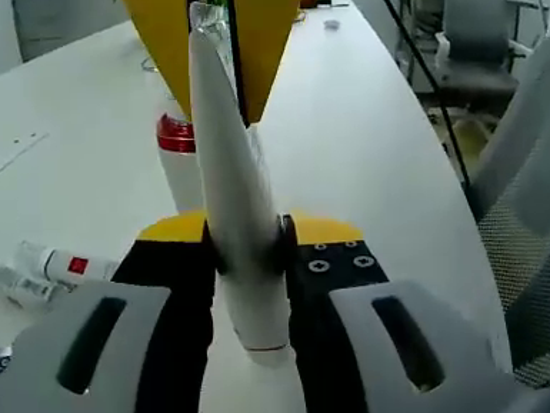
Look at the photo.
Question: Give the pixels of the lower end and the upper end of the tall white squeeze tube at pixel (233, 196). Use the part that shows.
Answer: (277, 365) and (198, 21)

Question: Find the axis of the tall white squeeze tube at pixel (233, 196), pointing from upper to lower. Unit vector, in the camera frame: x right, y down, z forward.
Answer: [0.17, 0.90, 0.40]

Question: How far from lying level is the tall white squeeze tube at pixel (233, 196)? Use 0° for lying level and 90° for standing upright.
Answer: 67 degrees

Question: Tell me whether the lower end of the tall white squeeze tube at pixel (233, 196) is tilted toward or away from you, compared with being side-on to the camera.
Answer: away

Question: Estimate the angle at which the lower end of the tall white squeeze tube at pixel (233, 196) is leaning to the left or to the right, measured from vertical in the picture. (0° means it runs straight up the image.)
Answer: right by 13 degrees

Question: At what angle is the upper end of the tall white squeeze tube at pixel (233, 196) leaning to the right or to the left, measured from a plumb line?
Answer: left by 4 degrees

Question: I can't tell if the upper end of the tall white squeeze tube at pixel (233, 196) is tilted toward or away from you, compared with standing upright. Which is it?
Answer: away

